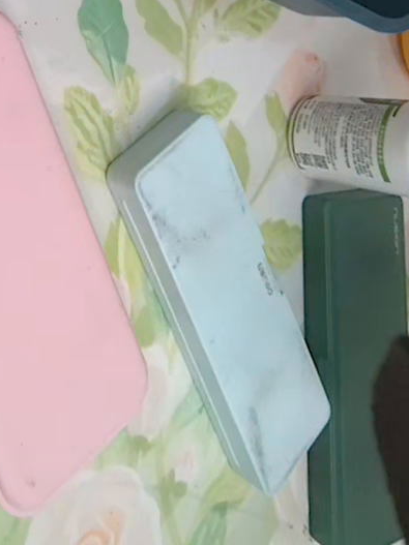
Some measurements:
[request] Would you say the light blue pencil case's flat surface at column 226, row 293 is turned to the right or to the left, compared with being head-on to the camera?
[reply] Right.
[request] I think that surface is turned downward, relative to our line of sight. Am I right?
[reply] Yes.
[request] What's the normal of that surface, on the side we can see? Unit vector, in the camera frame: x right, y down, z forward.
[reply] (0.66, 0.27, -0.70)
